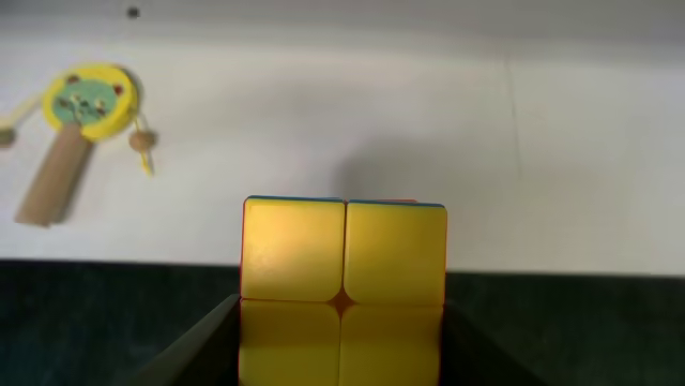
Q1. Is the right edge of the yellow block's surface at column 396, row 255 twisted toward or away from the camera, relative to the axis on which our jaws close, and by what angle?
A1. Away by 3 degrees

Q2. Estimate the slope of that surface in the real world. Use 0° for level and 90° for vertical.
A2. 9 degrees

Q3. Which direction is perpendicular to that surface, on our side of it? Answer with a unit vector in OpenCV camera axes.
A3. (0.05, -0.12, -0.99)

